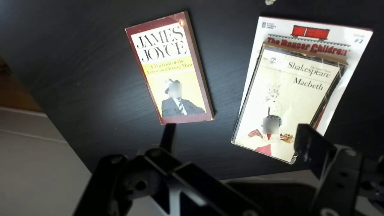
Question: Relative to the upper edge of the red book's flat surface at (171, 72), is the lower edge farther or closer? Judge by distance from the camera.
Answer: Farther.

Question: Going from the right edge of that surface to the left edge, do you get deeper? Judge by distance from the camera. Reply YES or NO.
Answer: YES

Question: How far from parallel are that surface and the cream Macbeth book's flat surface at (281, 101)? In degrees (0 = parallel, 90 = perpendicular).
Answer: 2°.

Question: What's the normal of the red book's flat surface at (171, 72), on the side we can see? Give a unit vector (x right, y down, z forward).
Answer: x=-0.28, y=0.47, z=-0.84

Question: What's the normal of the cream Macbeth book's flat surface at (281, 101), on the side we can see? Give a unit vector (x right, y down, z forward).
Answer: x=-0.31, y=0.49, z=-0.82

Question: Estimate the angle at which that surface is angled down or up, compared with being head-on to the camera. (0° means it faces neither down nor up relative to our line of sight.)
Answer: Down by 28°.

